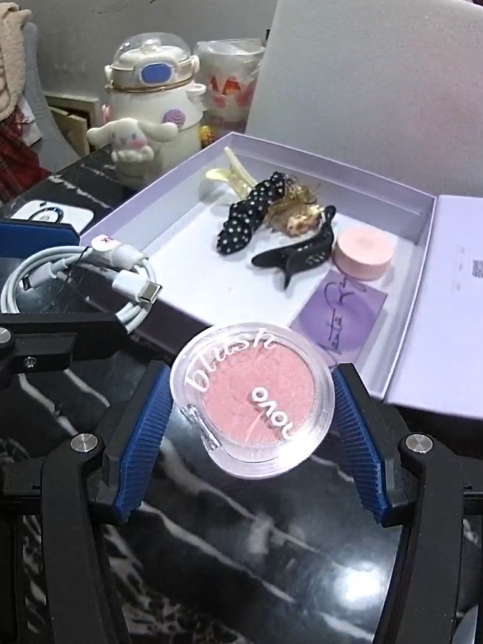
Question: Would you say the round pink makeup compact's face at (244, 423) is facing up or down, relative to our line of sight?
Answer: up

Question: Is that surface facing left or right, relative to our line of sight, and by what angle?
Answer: 3 degrees left

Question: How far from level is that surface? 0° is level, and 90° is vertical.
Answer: 9 degrees

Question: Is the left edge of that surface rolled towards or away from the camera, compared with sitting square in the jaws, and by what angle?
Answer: 2 degrees away

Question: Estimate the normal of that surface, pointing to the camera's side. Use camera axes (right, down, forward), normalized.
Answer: [-0.06, -0.49, -0.87]

